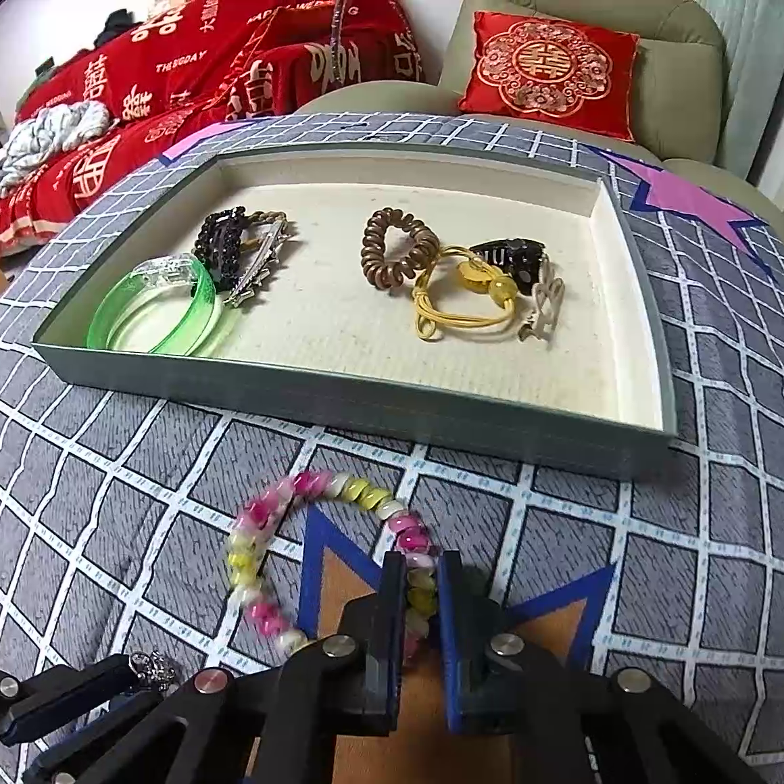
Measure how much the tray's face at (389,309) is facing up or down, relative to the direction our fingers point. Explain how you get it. Normal (right, down, forward): (-0.03, -0.60, -0.80)
Fingers: (0.06, -0.09, 0.99)
Result: 42° up
